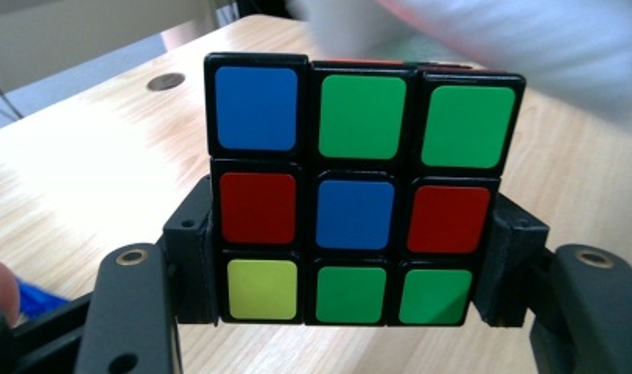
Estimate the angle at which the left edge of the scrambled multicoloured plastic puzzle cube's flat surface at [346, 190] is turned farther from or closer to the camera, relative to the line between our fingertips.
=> 0°
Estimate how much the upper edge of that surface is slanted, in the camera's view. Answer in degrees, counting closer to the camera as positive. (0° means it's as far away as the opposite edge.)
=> 18
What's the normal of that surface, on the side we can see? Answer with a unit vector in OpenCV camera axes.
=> x=0.04, y=0.30, z=-0.95
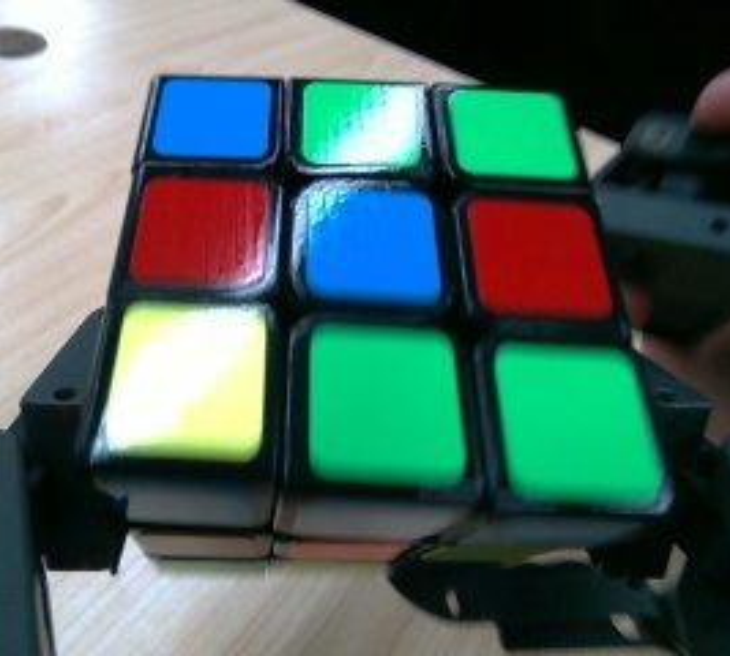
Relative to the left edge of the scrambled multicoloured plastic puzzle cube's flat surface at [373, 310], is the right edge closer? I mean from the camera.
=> no
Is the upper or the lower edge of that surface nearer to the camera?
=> lower
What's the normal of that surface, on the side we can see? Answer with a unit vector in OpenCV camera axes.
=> x=0.14, y=-0.47, z=-0.87
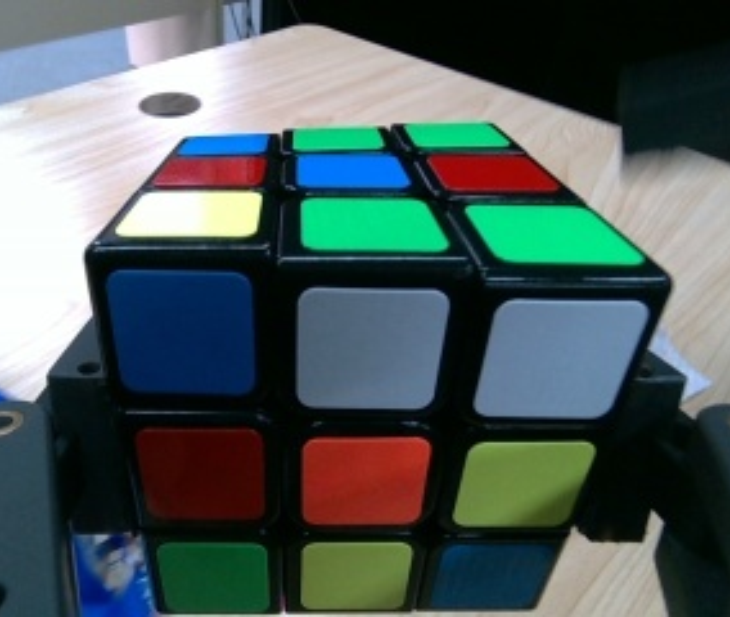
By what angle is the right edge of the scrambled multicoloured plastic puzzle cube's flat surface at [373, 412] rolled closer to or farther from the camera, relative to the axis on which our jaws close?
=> 3° closer
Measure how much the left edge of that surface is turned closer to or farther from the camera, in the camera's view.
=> 7° closer
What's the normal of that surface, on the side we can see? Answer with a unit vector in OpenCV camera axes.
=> x=0.09, y=0.45, z=-0.89
